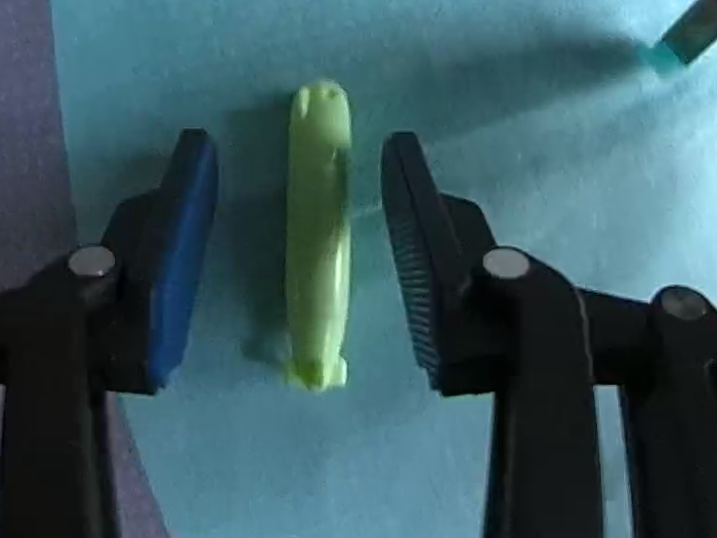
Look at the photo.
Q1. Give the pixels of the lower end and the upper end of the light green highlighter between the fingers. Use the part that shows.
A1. (315, 391) and (320, 80)

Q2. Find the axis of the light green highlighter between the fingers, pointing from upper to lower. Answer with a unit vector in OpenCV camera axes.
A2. (0.00, 1.00, -0.01)

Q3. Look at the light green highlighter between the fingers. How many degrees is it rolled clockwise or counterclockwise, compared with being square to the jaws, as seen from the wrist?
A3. 2° CW

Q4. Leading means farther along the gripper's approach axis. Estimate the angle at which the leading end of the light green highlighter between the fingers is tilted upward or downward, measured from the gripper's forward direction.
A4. 48° up

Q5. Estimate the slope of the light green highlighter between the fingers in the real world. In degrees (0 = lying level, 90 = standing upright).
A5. 0°

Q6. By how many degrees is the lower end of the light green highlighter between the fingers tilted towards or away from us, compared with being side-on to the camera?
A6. 4° towards

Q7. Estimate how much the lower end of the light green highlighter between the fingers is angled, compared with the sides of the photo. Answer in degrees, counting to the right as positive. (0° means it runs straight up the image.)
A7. -1

